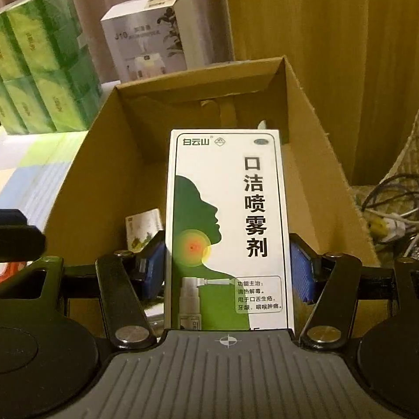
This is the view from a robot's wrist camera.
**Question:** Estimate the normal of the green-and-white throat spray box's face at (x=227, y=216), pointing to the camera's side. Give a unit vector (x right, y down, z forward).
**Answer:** (-0.01, -0.33, -0.95)

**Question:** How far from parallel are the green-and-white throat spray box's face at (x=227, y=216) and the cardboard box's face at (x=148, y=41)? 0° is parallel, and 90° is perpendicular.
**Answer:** 68°.

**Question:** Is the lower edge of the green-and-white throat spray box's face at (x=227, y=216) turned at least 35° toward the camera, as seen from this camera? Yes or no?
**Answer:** No.

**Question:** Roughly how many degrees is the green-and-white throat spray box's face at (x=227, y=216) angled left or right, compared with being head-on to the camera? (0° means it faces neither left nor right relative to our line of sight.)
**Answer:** Right by 3°.

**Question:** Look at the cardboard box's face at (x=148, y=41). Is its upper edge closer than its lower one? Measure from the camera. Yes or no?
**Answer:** Yes.

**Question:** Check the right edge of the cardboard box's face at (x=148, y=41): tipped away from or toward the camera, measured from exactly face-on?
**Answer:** Toward the camera.

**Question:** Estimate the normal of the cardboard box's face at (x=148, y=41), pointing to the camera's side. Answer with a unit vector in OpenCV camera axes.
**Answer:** (-0.14, 0.75, -0.65)

